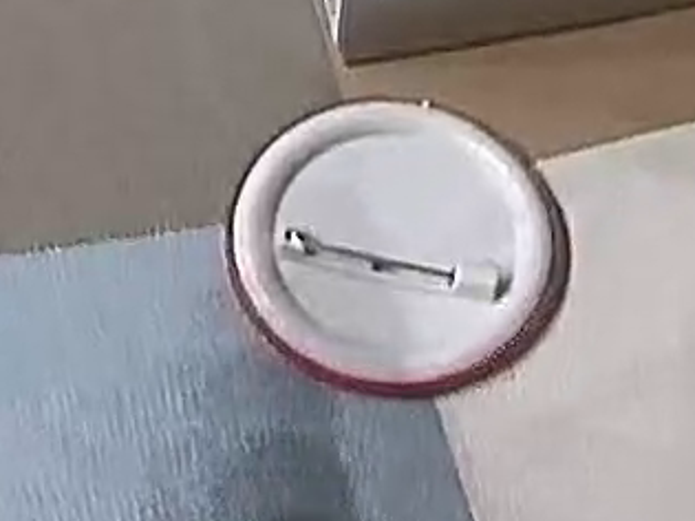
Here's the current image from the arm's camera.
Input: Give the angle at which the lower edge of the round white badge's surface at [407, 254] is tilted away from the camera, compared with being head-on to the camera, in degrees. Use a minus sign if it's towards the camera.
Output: -24
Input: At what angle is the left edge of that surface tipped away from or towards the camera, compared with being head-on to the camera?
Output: 3° towards the camera
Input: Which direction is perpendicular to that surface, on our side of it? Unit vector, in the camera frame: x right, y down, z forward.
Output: [0.01, -0.39, -0.92]
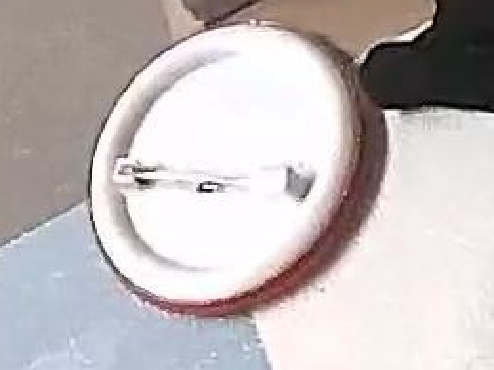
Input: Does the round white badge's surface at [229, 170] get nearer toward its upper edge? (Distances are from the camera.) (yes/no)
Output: no
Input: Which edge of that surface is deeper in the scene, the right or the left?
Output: the left edge
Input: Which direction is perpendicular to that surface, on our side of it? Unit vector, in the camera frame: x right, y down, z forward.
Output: [-0.43, -0.47, -0.77]
